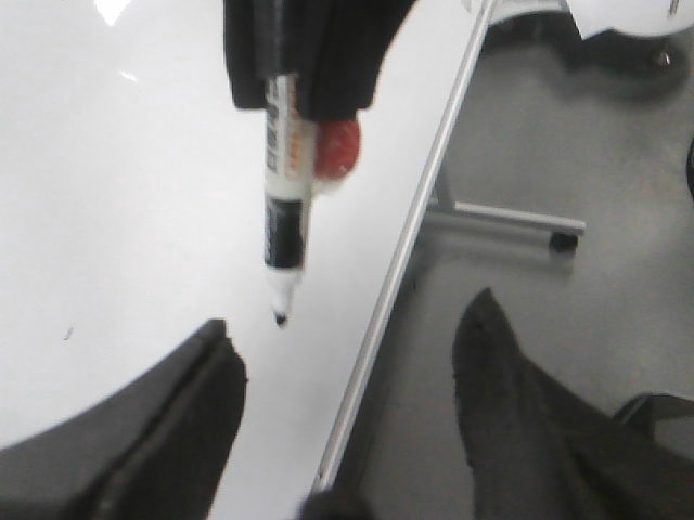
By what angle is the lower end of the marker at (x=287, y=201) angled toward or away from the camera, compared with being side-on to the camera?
36° away

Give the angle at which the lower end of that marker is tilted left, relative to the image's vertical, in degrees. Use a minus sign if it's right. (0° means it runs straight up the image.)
2

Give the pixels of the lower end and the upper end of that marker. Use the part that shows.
(x=283, y=325) and (x=290, y=74)

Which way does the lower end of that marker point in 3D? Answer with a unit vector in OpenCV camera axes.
x=-0.09, y=0.76, z=0.64

